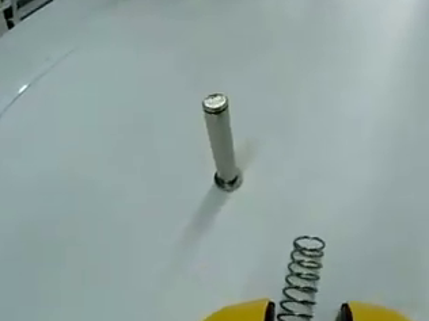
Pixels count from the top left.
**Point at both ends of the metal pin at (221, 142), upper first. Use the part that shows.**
(213, 94) and (230, 190)

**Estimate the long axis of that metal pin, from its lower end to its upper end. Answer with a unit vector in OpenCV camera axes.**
x=-0.15, y=-0.65, z=-0.75

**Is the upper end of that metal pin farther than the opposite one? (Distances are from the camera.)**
no

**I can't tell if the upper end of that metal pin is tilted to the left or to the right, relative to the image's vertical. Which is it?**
to the left

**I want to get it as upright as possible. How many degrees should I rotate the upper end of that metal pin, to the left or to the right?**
0 deg

